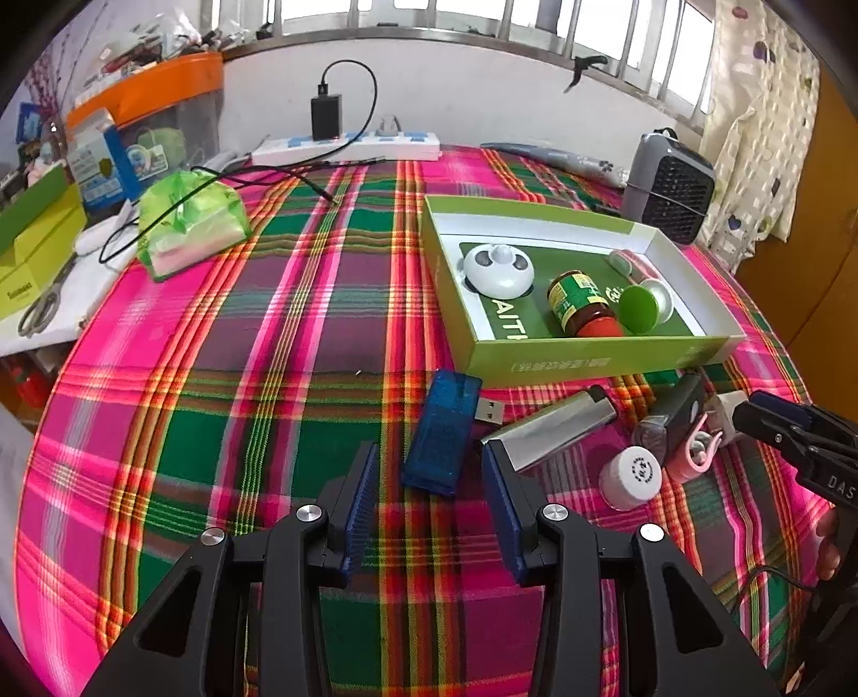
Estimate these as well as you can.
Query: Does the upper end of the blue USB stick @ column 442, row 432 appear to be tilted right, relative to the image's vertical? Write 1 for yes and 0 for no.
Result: 1
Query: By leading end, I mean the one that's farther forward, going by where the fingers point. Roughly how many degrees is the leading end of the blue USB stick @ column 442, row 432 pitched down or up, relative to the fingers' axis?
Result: 37° up.
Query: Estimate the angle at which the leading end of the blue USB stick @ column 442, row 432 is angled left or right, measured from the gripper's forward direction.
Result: 18° right.
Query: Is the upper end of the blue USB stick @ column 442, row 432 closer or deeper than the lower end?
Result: Deeper.
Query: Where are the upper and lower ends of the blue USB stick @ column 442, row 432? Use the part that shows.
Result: column 457, row 373 and column 426, row 491
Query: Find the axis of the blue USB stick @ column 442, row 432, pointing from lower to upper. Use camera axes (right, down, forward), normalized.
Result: [0.24, -0.74, 0.63]
